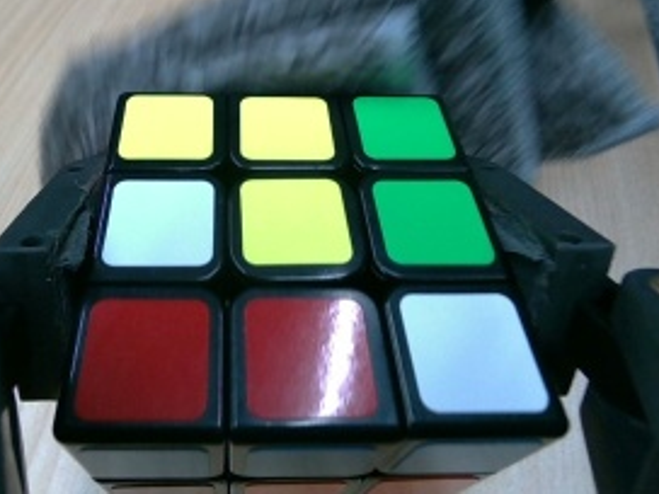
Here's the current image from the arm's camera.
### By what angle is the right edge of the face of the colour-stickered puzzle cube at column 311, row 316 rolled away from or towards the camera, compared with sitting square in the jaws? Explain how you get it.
Normal (right, down, forward): x=0.13, y=-0.56, z=-0.82
Line between the fingertips: x=0.99, y=-0.01, z=0.16
Result: 0 degrees

